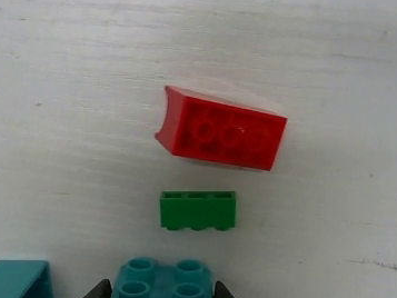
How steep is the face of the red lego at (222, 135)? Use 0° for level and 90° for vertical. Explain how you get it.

Normal (right, down, forward): (0.32, 0.24, -0.92)
Up: (-0.02, 0.19, -0.98)
Result: 20 deg

